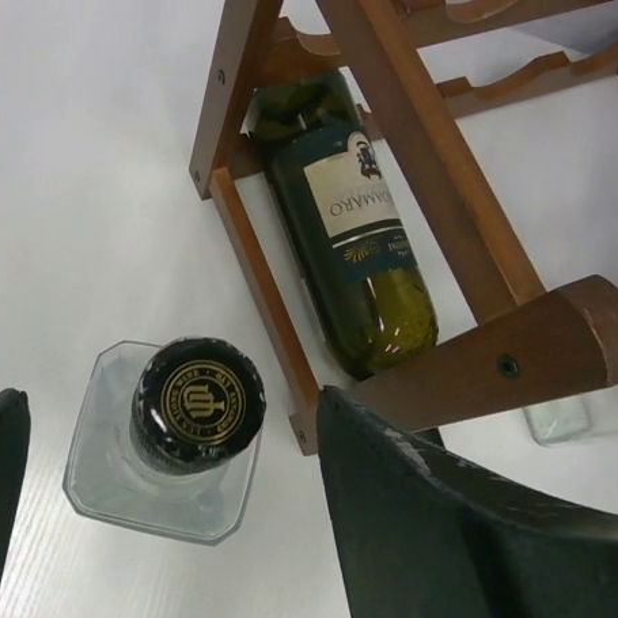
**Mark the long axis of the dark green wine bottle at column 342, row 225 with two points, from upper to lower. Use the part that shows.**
column 290, row 75 and column 392, row 369

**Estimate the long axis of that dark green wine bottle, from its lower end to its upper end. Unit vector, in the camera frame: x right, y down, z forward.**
x=-0.31, y=-0.95, z=0.08

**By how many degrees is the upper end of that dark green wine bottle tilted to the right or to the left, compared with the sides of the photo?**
Left by 19 degrees.

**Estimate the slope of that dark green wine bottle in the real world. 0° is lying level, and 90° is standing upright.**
8 degrees.

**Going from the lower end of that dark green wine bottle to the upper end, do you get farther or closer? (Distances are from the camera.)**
Farther.

